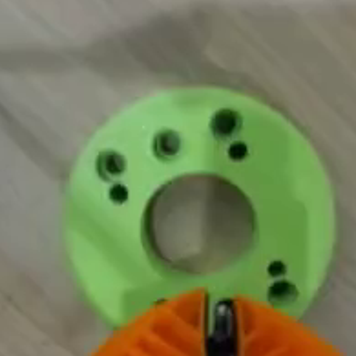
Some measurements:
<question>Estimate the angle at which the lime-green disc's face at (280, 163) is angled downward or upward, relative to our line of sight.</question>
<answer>down by 6 degrees</answer>
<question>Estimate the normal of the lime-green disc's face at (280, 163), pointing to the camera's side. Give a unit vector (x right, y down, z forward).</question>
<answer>(-0.04, 0.12, -0.99)</answer>
